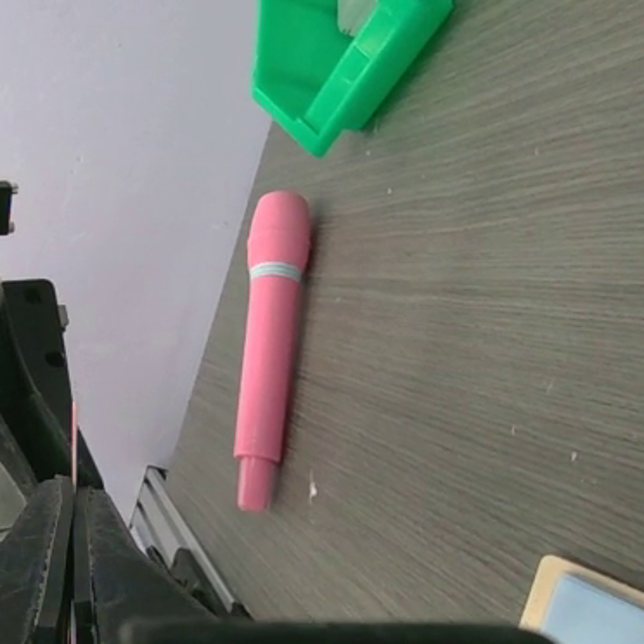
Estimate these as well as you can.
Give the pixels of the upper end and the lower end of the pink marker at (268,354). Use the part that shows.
(284,191) and (252,510)
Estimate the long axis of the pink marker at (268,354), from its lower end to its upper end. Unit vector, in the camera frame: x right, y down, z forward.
x=0.06, y=-0.94, z=0.34
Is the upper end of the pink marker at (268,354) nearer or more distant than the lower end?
more distant
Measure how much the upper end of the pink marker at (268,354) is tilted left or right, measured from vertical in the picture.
right by 6°
